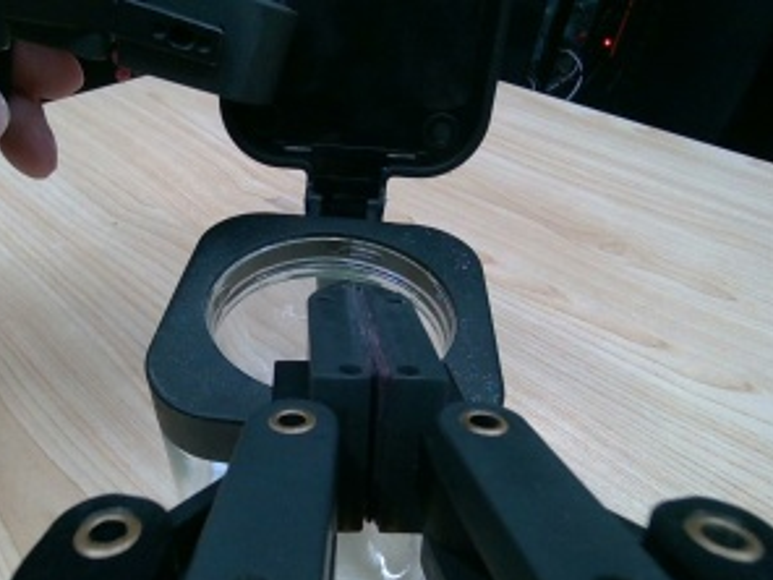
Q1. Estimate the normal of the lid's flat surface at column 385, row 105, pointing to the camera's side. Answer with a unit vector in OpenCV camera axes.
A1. x=0.03, y=0.47, z=-0.88

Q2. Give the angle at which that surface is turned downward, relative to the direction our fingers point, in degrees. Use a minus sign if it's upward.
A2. 10

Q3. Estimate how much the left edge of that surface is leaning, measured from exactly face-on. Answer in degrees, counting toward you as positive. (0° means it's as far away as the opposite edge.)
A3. 2

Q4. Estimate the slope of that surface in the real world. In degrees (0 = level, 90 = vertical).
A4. 79 degrees

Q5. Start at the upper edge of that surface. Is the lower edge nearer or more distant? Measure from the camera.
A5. more distant

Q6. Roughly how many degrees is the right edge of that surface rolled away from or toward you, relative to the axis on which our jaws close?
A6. 6 degrees toward

